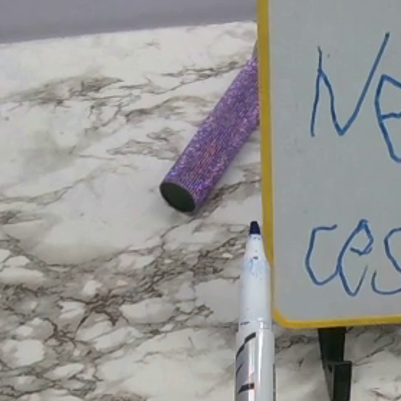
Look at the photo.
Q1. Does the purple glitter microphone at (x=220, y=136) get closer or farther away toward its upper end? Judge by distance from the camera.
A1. Farther away.

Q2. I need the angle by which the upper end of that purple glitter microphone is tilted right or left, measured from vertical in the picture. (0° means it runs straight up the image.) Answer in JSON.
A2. {"direction": "right", "degrees": 31}

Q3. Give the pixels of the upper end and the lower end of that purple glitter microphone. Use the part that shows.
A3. (x=266, y=59) and (x=176, y=208)

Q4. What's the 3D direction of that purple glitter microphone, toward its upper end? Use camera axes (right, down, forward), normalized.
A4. x=0.42, y=-0.70, z=0.58

